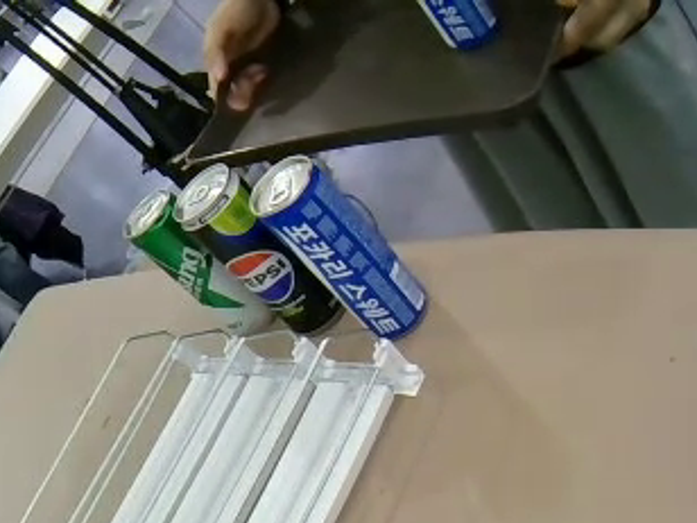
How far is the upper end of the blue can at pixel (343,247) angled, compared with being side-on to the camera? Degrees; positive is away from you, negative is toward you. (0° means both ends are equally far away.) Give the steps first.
Ends: upper (269,169); lower (413,329)
Axis, lower to upper (right, down, forward): x=-0.59, y=-0.65, z=-0.47
Result: -28
